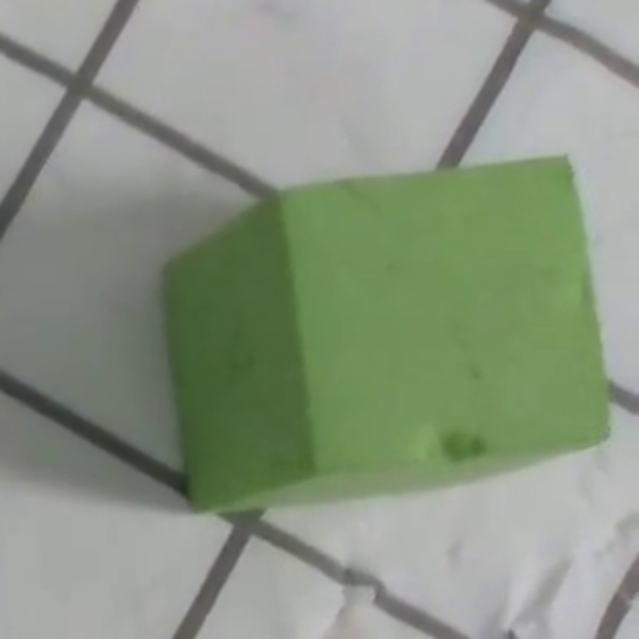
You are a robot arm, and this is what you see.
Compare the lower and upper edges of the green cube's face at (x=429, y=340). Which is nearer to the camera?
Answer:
The lower edge.
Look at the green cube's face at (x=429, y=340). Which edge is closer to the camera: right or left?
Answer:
The left edge.
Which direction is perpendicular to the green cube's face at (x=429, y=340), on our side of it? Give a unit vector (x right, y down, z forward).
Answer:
(0.41, -0.22, -0.88)
